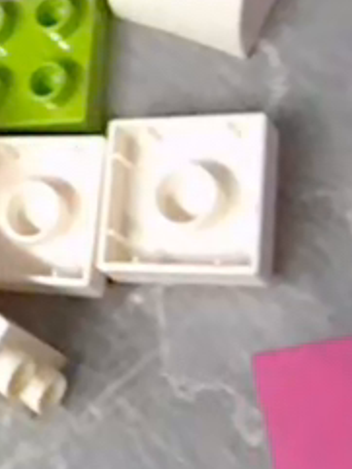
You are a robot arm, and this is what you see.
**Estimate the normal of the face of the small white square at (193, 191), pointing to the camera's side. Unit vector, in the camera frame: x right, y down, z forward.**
(-0.36, -0.23, -0.90)

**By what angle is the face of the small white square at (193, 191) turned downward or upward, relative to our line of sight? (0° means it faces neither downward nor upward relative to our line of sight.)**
up by 16°

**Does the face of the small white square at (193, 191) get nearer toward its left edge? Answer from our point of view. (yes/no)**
no

